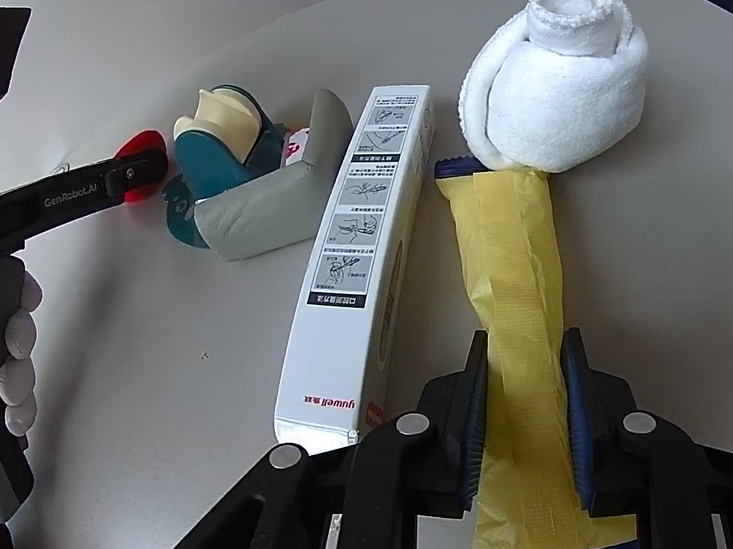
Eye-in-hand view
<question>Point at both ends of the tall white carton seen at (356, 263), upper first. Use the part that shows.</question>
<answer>(405, 78) and (331, 452)</answer>
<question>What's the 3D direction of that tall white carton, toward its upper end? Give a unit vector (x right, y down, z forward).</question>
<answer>(0.17, -0.87, 0.46)</answer>
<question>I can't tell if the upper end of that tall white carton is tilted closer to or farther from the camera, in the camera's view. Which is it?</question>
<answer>Farther</answer>
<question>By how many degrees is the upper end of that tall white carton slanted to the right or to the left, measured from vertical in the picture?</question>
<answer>11 degrees right</answer>
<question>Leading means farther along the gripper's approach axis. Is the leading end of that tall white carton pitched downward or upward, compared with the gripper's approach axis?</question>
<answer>Up</answer>
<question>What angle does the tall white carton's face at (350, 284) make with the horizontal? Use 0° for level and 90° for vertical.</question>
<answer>1 degree</answer>
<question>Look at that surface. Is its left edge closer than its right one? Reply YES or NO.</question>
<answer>NO</answer>
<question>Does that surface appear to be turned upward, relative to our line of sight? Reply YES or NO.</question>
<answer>YES</answer>
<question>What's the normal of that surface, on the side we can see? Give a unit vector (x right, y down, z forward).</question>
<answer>(-0.27, -0.50, -0.82)</answer>
